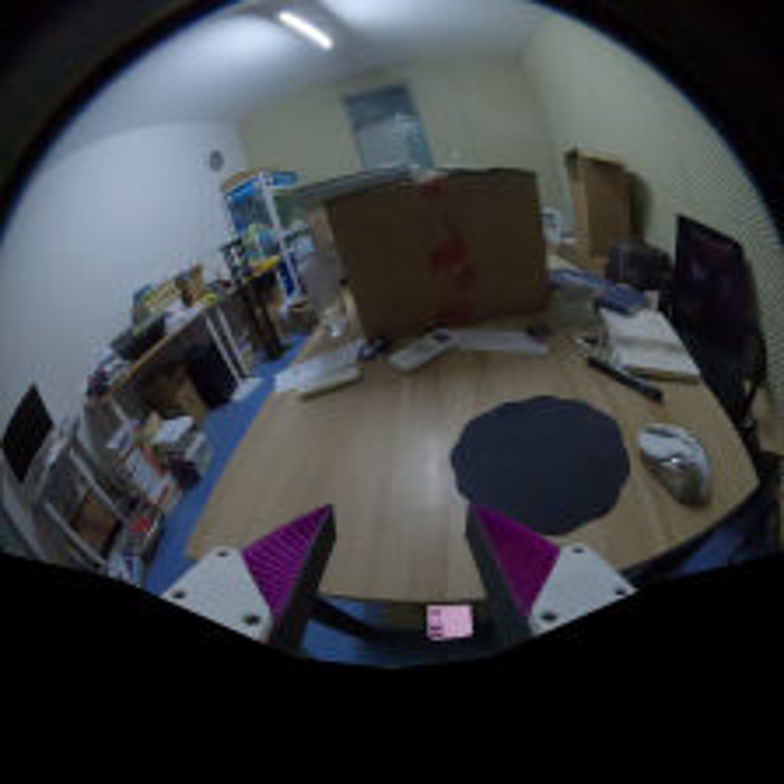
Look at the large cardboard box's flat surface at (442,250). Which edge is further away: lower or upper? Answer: Lower
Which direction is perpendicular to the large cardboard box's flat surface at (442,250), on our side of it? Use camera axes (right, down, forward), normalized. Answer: [0.00, 0.58, -0.82]
